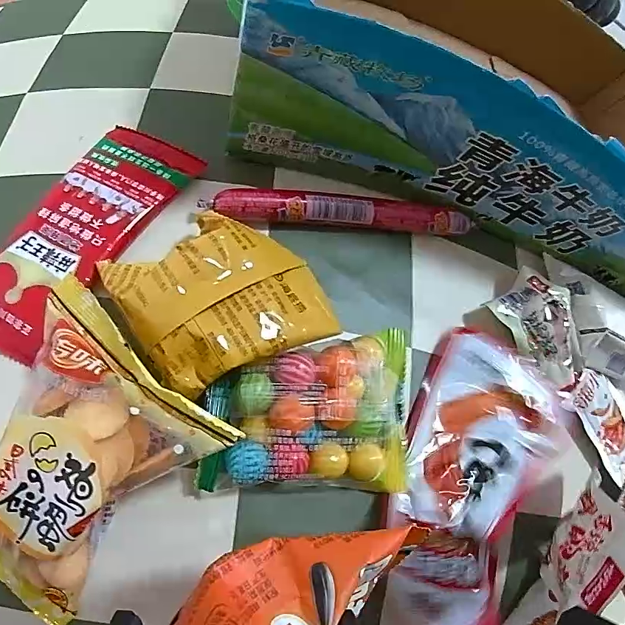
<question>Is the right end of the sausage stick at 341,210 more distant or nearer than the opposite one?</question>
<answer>more distant</answer>
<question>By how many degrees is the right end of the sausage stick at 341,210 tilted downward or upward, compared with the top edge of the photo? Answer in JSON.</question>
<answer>{"direction": "down", "degrees": 5}</answer>
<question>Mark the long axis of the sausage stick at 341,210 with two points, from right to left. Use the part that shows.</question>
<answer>472,230 and 209,207</answer>
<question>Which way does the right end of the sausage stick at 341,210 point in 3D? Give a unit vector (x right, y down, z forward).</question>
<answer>x=0.95, y=-0.01, z=0.31</answer>
